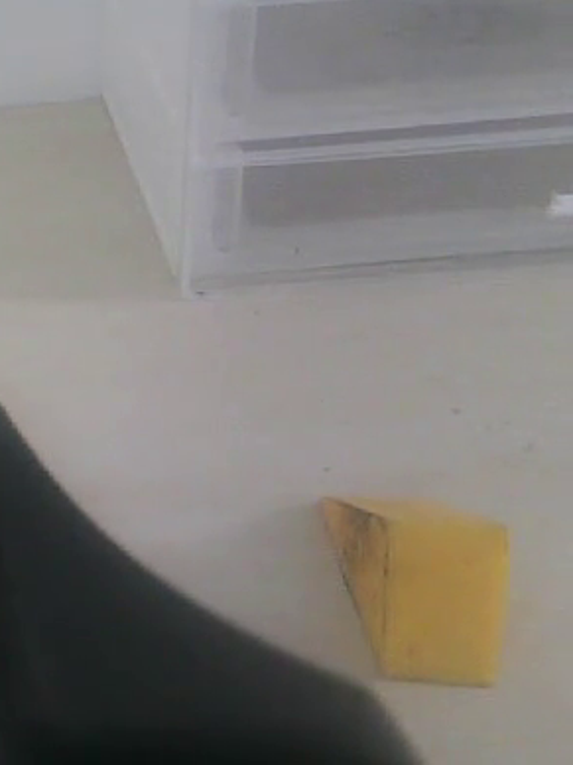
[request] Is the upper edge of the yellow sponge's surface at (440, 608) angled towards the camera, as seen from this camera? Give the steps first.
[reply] Normal (right, down, forward): [0.13, 0.28, -0.95]
Result: Yes.
